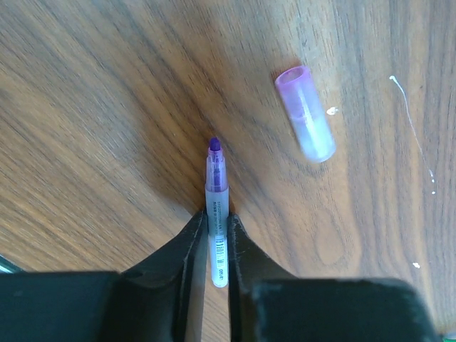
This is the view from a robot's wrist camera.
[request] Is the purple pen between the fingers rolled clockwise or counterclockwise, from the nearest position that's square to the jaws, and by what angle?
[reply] 0 deg.
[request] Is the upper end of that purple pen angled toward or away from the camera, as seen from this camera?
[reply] Toward the camera.
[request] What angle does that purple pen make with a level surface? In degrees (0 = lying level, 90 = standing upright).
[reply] 4 deg.
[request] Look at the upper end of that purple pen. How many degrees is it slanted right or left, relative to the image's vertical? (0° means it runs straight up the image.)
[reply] 1 deg left.
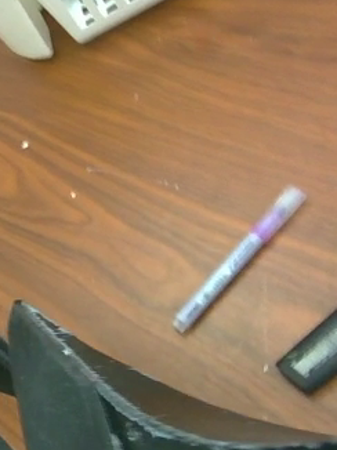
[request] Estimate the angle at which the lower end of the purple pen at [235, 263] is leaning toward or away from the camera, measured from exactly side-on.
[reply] 12 deg toward the camera.
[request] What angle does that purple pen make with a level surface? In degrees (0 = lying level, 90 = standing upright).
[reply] 1 deg.
